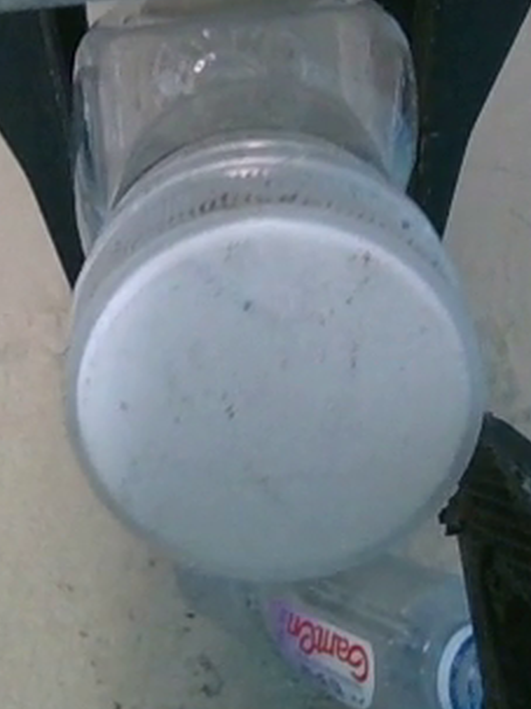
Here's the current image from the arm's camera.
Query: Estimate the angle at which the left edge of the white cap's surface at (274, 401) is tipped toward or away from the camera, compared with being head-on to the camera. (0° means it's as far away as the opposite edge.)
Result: toward by 3°
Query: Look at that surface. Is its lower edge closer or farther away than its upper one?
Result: farther away
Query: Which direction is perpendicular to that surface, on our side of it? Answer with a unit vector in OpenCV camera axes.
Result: (0.05, 0.43, -0.90)
